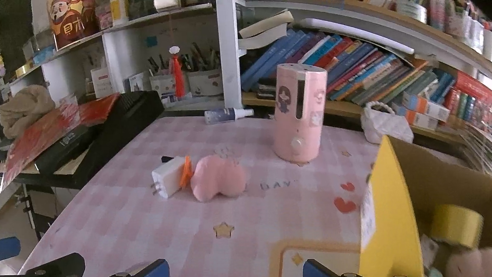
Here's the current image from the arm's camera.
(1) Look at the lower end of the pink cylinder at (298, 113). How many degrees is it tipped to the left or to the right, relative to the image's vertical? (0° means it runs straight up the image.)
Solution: To the left by 4°
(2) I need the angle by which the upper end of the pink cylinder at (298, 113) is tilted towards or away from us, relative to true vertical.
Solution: 0°
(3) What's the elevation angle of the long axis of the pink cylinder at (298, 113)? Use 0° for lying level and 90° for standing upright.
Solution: 90°
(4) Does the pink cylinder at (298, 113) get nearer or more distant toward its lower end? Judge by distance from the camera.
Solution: More distant
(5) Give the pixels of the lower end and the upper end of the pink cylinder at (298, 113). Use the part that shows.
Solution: (293, 162) and (301, 64)
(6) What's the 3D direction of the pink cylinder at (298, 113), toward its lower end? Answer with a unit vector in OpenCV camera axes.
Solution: x=0.02, y=0.89, z=0.45
